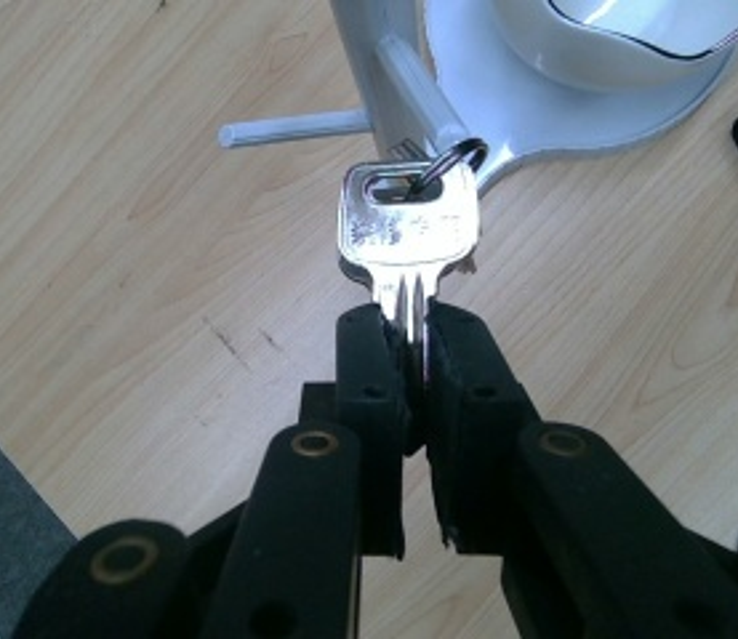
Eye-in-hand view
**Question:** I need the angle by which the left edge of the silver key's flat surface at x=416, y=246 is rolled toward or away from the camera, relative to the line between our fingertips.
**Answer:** 2° away.

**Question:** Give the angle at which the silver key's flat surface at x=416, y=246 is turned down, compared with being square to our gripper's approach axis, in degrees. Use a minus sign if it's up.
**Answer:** -20

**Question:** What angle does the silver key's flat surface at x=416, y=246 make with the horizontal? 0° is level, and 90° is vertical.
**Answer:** 7°.

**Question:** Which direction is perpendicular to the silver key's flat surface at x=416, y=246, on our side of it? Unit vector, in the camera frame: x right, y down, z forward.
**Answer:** (0.01, -0.05, -1.00)

